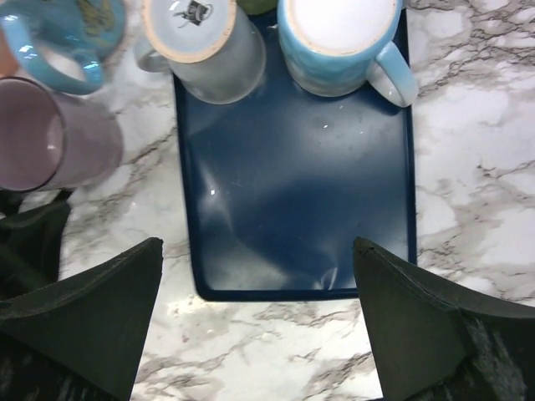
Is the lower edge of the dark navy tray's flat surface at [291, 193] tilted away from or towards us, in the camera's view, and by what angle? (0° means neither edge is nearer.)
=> Away by 4°
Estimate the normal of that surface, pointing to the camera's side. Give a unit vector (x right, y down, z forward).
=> (-0.12, 0.09, -0.99)
